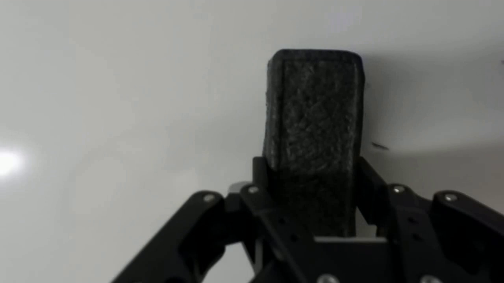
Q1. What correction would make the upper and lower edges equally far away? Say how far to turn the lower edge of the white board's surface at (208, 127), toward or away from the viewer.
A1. Turn it toward the viewer by 2 degrees

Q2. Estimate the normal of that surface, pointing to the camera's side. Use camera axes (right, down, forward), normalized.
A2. [-0.01, 0.08, -1.00]

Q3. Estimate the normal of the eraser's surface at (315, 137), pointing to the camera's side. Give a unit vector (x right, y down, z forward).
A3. [-0.04, 0.06, -1.00]

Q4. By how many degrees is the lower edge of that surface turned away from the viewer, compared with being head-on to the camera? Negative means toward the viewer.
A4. 3

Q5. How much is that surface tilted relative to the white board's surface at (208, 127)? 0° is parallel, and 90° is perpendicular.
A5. 2 degrees

